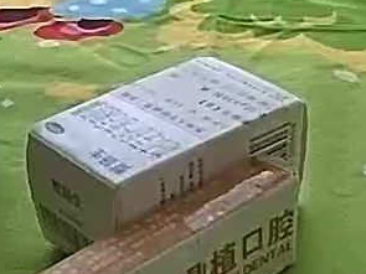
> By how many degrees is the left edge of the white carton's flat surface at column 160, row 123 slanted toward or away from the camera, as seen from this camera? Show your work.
Normal (right, down, forward): (-0.02, -0.85, -0.53)
Result: away by 5°
